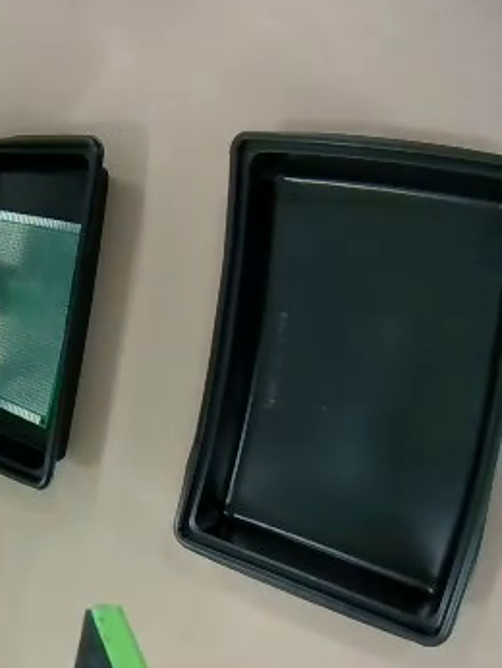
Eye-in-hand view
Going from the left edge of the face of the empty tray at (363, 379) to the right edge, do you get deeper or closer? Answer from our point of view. closer
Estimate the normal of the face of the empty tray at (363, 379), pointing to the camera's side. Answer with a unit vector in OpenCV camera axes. [-0.37, -0.04, -0.93]
